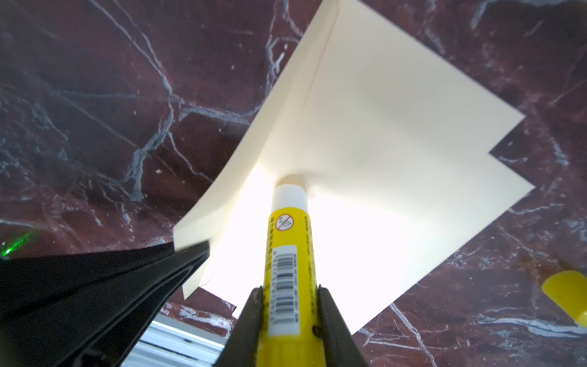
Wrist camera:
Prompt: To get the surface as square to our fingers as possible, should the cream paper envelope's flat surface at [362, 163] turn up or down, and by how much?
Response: 0°

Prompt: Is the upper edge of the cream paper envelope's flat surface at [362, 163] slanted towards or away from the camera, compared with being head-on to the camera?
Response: Towards the camera

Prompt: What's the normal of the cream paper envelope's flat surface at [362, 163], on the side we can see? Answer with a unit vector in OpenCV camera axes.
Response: [-0.04, 0.46, -0.89]

